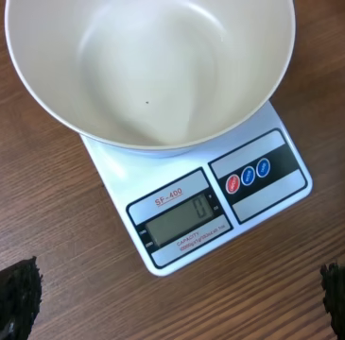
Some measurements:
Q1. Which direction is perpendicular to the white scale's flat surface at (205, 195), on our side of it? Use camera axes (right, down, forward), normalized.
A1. [0.06, -0.09, -0.99]

